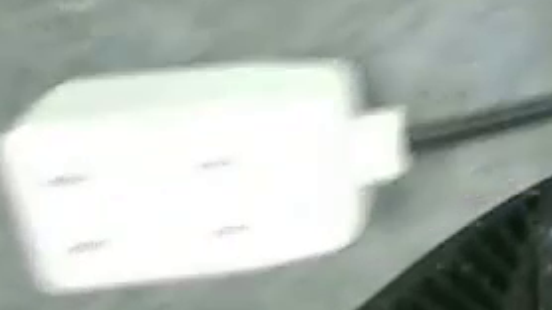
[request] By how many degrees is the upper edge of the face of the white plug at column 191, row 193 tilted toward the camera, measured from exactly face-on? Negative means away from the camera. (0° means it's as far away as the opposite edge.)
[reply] 31
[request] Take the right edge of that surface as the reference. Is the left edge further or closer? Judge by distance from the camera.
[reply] further
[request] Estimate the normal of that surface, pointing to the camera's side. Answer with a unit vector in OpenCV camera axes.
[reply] x=-0.14, y=0.47, z=-0.87
